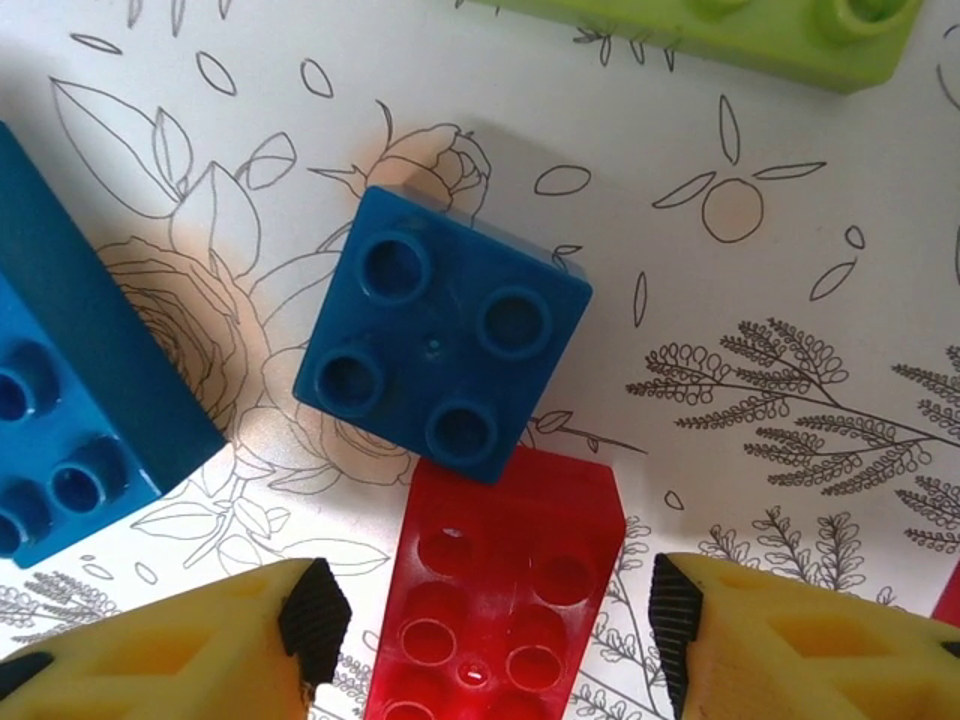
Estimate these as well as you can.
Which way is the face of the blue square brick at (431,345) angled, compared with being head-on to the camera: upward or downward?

down

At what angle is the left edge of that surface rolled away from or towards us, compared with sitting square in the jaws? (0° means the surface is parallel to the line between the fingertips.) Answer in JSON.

{"direction": "away", "degrees": 4}

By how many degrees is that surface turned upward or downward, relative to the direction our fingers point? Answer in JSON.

{"direction": "up", "degrees": 11}

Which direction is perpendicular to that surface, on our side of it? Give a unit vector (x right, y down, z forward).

[-0.08, 0.25, -0.97]

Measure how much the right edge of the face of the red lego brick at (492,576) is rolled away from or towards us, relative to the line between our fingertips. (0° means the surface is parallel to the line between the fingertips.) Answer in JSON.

{"direction": "towards", "degrees": 6}

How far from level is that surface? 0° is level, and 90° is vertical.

2 deg

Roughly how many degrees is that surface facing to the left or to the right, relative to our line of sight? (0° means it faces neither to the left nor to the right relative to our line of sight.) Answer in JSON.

{"direction": "left", "degrees": 6}

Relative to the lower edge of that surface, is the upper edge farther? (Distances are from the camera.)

no

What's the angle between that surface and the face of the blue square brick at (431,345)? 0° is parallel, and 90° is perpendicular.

4 deg

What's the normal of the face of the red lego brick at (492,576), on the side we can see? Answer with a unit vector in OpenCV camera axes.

[-0.11, 0.30, -0.95]

